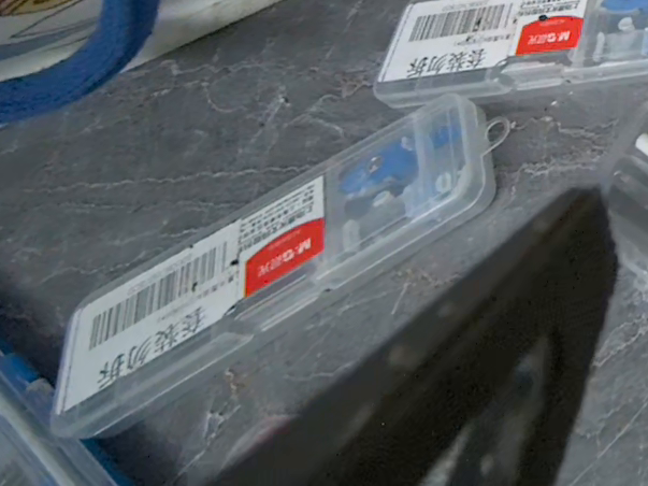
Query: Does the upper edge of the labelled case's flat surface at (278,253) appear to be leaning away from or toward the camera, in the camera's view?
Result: away
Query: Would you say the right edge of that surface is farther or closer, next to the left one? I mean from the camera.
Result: closer
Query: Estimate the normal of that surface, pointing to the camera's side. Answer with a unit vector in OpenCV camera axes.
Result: (-0.62, -0.27, -0.73)
